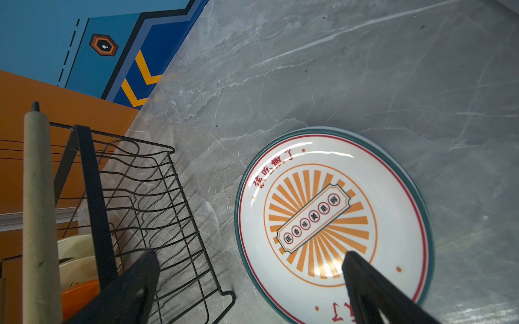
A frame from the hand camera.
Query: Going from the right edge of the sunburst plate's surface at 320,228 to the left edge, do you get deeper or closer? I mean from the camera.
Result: Deeper
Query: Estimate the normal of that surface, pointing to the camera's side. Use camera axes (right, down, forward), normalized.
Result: x=-0.55, y=-0.05, z=-0.83
